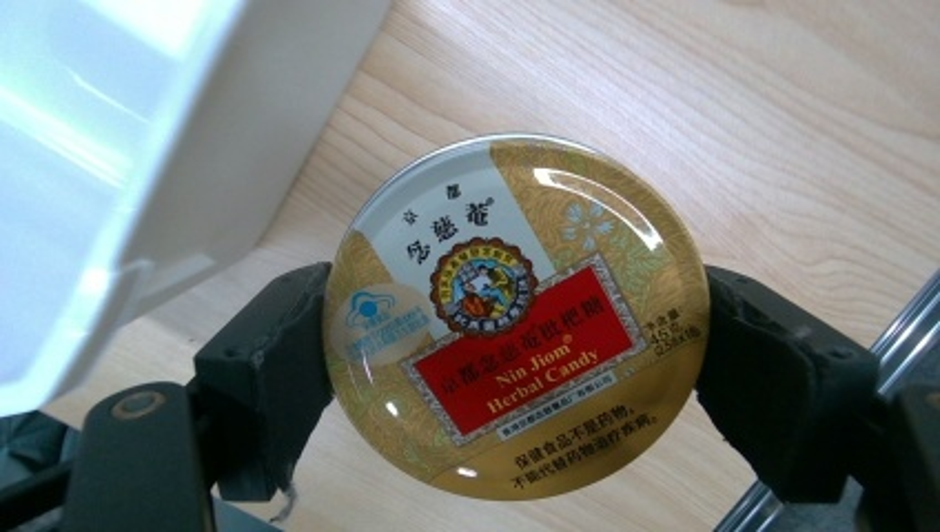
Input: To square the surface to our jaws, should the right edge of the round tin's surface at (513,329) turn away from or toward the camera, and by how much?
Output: 0°
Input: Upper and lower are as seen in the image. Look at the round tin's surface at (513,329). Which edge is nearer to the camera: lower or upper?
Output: Upper
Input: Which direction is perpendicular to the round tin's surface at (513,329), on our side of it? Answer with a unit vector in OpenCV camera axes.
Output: x=0.01, y=0.21, z=-0.98
